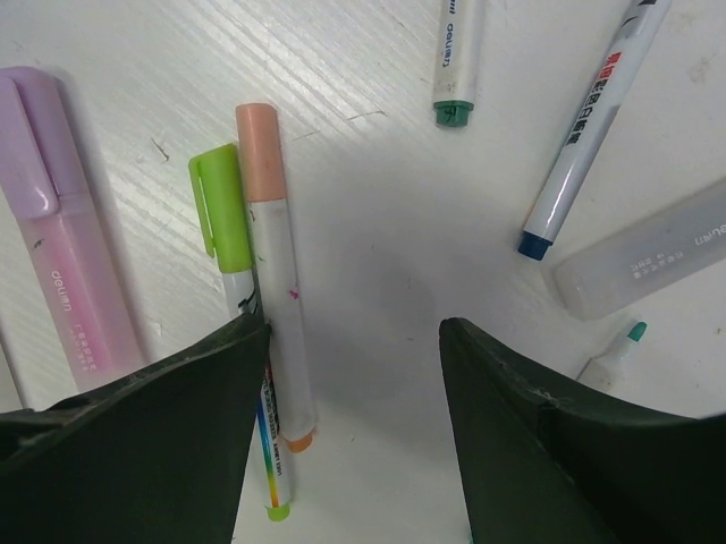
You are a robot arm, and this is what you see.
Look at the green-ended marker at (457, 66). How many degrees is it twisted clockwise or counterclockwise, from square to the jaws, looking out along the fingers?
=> Clockwise by 3 degrees
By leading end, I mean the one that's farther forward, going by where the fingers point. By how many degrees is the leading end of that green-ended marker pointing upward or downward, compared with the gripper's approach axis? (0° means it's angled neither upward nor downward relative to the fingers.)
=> Upward by 51 degrees
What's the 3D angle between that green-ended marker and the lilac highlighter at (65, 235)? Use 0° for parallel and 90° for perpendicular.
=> 11 degrees
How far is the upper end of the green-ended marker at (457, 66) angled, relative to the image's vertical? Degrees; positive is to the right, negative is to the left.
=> 4
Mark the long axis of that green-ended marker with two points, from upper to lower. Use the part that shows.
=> (463, 0) and (453, 126)
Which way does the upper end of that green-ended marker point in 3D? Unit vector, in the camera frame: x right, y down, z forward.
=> (0.05, -0.98, -0.20)
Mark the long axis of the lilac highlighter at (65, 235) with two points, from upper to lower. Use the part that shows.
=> (12, 67) and (111, 382)
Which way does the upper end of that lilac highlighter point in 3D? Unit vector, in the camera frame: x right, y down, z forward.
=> (-0.12, -0.95, -0.28)
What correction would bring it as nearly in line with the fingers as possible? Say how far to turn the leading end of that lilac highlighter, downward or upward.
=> Turn it downward by 56 degrees
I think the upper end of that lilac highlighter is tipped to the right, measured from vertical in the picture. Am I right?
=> No
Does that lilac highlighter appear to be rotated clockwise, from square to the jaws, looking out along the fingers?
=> No
